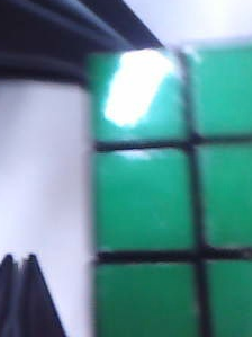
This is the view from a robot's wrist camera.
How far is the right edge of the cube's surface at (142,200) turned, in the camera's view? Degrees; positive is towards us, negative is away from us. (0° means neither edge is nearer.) 7
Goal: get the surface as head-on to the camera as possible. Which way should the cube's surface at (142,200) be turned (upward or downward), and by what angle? turn it 3 degrees down
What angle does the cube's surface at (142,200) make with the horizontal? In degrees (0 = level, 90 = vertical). 2 degrees
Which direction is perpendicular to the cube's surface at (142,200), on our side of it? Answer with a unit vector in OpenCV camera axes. [-0.15, -0.11, -0.98]
